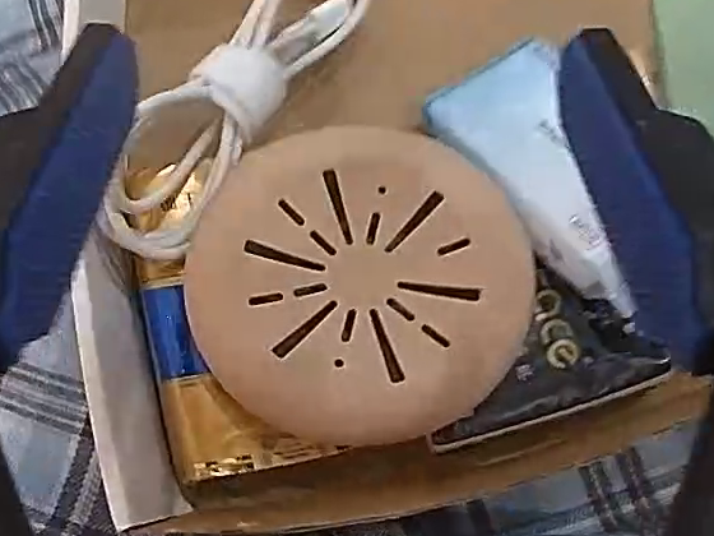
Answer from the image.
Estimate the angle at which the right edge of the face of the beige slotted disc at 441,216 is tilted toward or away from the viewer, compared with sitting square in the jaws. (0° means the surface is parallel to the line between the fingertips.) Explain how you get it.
Normal (right, down, forward): [0.04, -0.19, -0.98]
Line between the fingertips: [1.00, -0.01, 0.03]
Result: 1 deg away from the viewer
